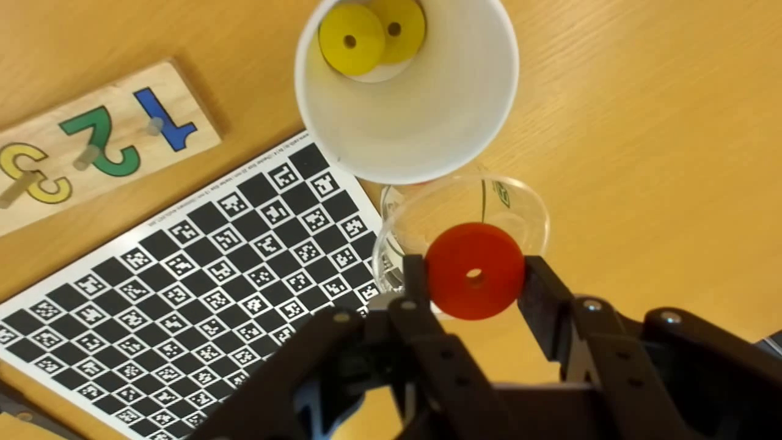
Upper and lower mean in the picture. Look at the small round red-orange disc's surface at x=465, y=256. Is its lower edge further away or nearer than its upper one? Further away.
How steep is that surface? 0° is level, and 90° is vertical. 23 deg.
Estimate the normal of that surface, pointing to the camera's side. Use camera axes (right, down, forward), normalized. (0.02, 0.23, -0.97)
